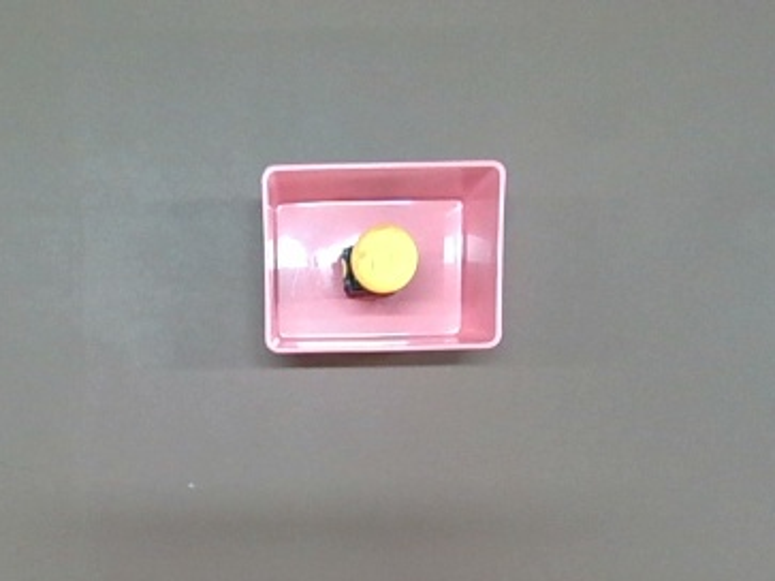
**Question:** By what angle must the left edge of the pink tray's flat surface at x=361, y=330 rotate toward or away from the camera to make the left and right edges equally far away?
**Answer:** Turn it 7° away from the camera.

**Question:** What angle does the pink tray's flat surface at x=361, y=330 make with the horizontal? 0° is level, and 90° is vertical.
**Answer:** 1°.

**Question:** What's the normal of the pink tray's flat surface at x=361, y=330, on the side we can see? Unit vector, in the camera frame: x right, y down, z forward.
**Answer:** [0.16, -0.06, -0.99]

